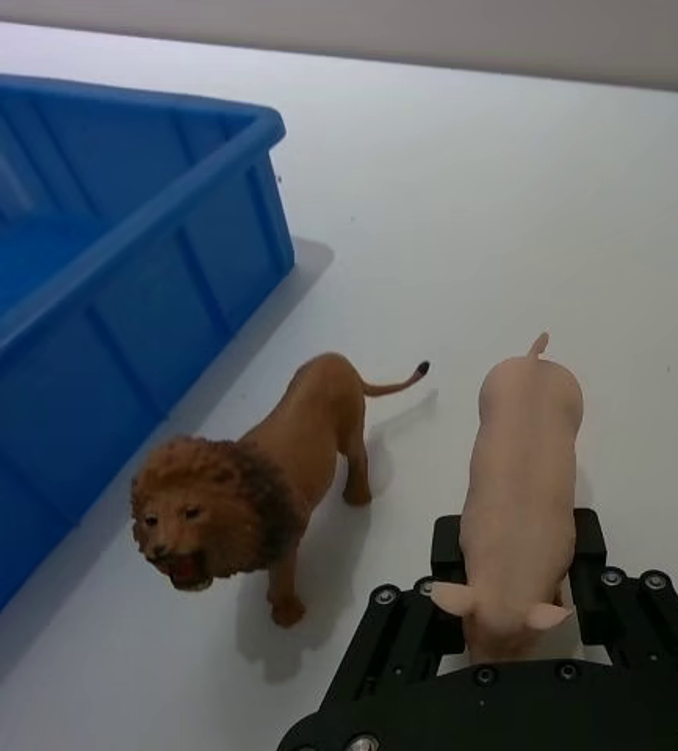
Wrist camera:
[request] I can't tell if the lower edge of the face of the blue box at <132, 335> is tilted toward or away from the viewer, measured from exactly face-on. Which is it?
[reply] Away from the viewer
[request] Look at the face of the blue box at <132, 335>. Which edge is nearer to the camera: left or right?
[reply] The left edge
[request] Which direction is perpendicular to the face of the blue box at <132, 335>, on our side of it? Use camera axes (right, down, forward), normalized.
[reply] [0.90, 0.24, -0.37]
